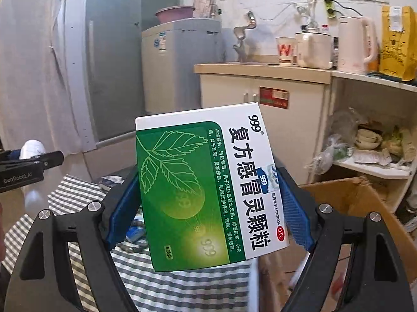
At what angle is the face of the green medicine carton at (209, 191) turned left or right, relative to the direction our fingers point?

Right by 7°

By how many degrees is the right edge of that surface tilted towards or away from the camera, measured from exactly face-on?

Away by 5°

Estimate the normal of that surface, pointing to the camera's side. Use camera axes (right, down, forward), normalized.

[0.09, -0.28, -0.96]

